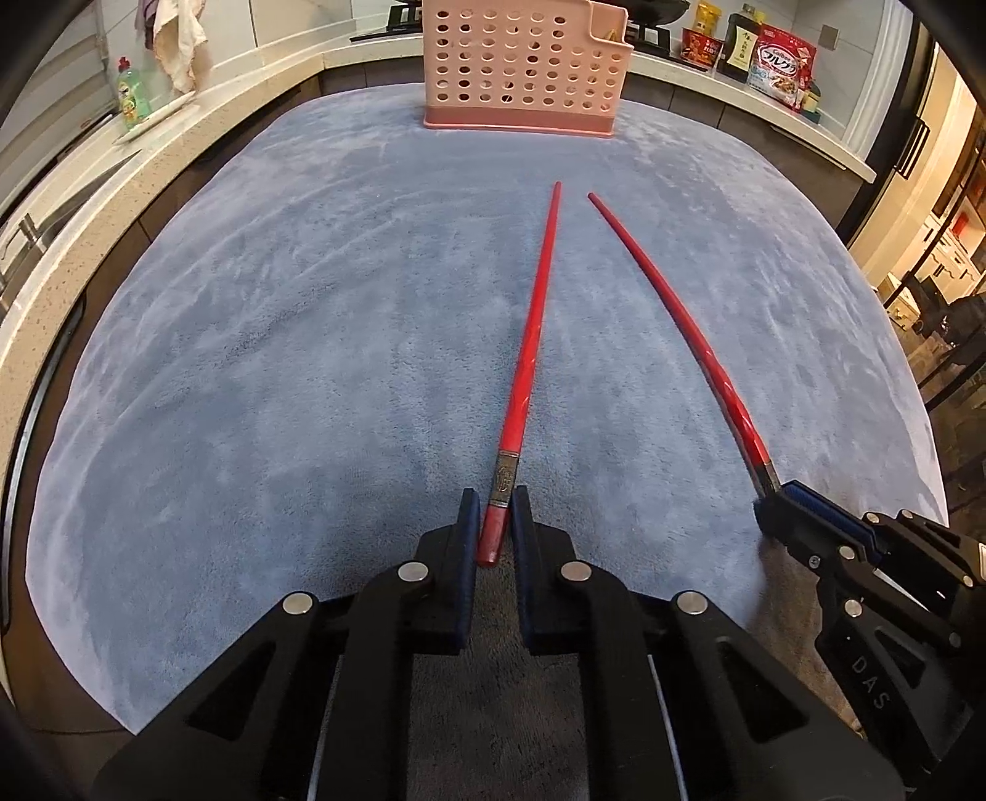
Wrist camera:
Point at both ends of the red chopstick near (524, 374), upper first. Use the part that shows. (558, 181) and (485, 566)
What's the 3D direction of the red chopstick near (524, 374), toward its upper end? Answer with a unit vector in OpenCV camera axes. (0.20, -0.85, 0.48)
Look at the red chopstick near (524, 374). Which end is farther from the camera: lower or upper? Upper
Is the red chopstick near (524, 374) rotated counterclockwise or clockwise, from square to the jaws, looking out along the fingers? CW
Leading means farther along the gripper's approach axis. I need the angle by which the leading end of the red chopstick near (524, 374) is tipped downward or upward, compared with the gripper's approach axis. Up by 45°
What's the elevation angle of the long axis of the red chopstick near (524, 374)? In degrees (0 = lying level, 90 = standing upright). 1°
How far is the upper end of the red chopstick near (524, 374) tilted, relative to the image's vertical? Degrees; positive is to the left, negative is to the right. -11
